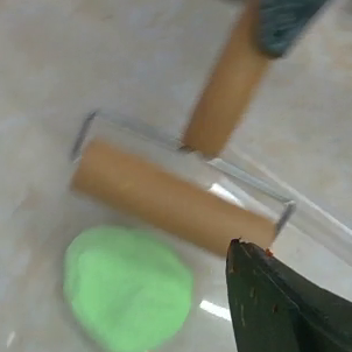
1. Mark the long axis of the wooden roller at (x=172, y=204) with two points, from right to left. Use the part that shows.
(x=269, y=248) and (x=77, y=162)
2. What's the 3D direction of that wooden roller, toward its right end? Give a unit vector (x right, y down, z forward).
x=0.91, y=0.41, z=-0.01
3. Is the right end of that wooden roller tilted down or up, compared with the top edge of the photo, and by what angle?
24° down
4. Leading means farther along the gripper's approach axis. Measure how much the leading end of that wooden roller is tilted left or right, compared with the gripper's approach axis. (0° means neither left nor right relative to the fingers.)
67° left
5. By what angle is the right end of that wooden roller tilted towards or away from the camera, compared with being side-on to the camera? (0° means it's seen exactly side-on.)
0°
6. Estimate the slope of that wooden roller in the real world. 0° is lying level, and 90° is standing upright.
2°
